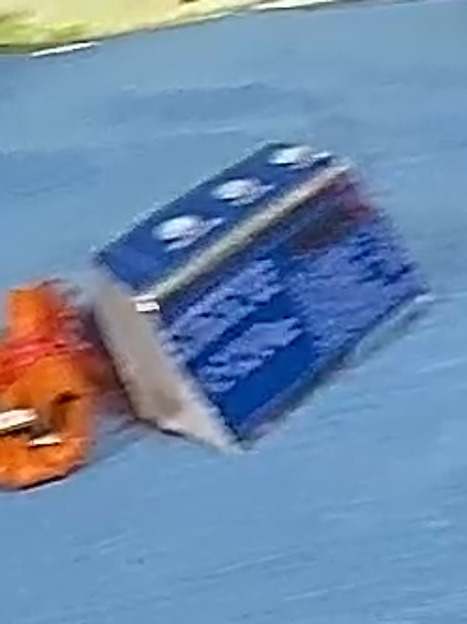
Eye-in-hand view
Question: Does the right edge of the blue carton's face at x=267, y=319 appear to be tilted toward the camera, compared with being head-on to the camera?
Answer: Nope

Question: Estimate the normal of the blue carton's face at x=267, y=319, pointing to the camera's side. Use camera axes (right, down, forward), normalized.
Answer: [0.52, -0.03, -0.85]

